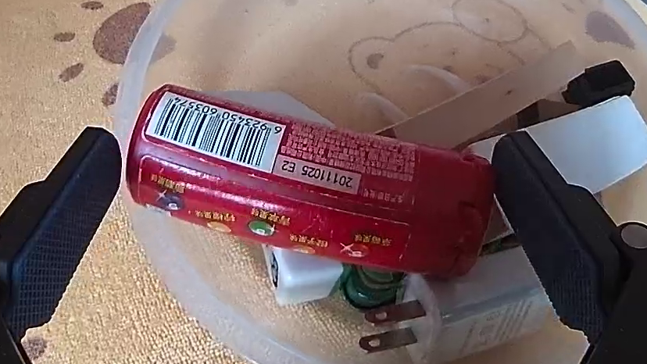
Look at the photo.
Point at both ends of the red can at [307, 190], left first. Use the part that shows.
[130, 138] and [487, 224]

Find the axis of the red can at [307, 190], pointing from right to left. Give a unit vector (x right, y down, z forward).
[-0.97, -0.24, -0.05]

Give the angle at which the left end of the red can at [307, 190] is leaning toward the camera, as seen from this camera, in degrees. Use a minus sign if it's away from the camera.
1

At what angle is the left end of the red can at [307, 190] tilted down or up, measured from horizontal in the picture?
14 degrees up

